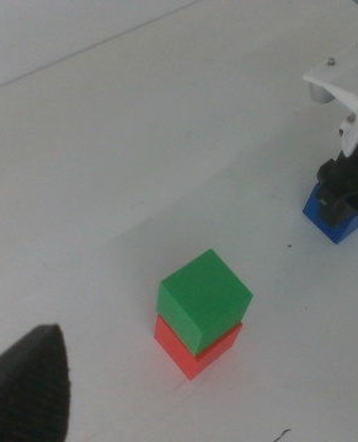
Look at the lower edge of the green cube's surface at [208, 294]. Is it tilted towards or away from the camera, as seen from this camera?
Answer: towards
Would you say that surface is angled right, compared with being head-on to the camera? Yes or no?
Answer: yes
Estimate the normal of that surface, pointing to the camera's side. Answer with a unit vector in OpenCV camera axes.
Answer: (0.09, -0.45, -0.89)
